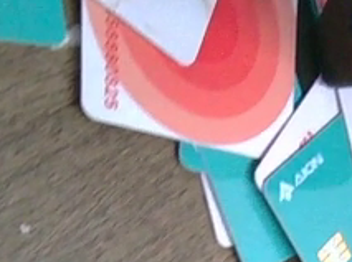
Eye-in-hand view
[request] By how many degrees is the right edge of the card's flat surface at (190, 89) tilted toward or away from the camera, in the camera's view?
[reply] away by 32 degrees
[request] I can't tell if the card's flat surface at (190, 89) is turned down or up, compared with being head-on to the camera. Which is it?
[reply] up
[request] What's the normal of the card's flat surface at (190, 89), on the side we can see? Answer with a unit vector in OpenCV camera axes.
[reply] [0.50, -0.20, -0.84]
